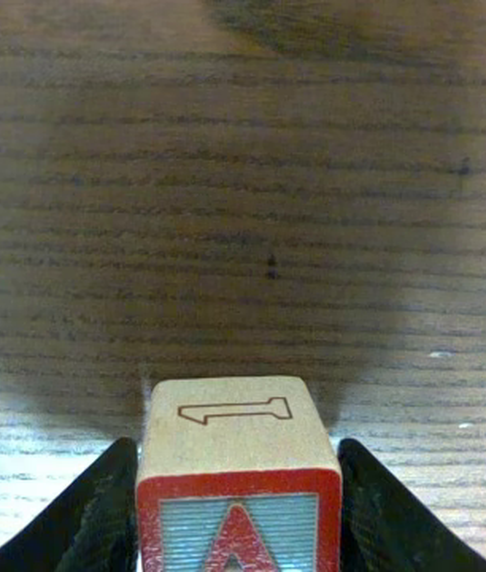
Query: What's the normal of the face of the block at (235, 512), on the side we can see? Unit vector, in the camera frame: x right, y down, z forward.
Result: [0.06, 0.22, -0.97]
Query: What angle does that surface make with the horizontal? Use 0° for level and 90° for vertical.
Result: 4 degrees
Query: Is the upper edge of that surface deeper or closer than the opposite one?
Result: closer
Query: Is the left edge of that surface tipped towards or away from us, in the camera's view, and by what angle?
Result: towards by 3 degrees
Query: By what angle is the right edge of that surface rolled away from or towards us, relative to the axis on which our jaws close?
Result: away by 2 degrees
